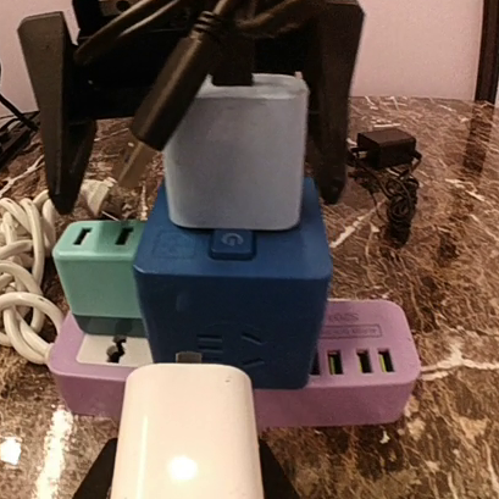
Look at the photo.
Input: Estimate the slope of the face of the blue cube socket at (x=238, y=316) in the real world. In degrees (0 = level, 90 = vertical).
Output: 88 degrees
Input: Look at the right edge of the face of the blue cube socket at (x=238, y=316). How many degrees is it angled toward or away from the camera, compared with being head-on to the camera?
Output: toward by 5 degrees
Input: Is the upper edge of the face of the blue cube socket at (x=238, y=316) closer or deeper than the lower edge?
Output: closer
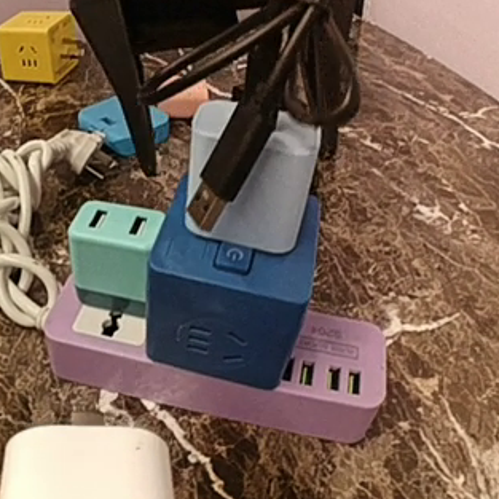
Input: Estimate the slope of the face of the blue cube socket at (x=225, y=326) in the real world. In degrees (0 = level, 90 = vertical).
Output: 90 degrees
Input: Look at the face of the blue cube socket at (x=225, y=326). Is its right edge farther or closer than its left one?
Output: closer
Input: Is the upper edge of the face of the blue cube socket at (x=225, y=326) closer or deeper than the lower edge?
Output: closer
